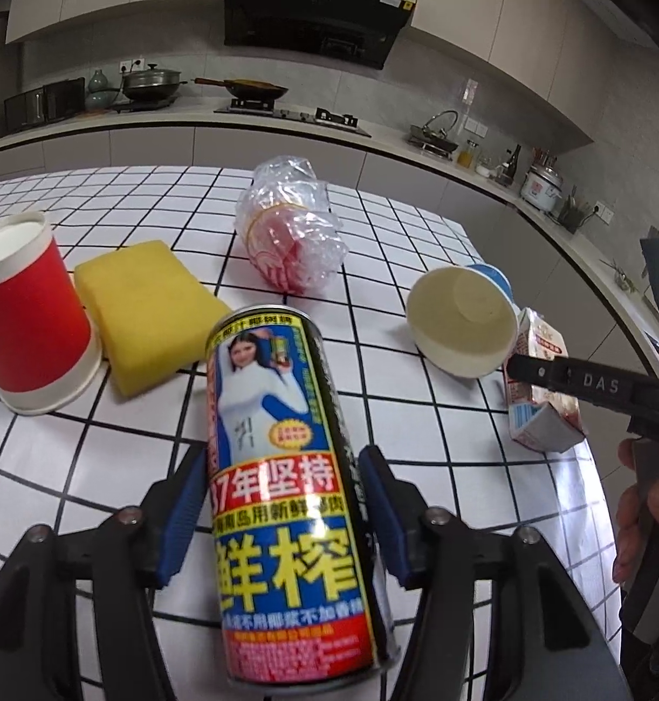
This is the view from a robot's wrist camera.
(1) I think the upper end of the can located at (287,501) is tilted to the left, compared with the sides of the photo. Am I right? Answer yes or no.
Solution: yes
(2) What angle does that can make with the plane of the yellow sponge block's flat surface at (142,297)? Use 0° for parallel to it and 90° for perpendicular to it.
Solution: 1°
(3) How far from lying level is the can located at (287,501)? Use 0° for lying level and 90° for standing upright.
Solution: 1°
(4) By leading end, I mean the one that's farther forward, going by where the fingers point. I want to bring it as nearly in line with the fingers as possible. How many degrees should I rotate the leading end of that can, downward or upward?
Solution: turn it 38° down
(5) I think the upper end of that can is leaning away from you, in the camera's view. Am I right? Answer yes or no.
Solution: yes
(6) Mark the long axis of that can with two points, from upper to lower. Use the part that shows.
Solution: (256,305) and (320,691)
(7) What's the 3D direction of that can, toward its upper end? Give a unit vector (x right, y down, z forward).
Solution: (-0.24, -0.76, 0.61)
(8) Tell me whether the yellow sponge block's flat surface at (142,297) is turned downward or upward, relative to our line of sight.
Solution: up
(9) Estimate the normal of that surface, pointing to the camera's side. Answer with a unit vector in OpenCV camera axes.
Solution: (0.30, -0.67, -0.68)
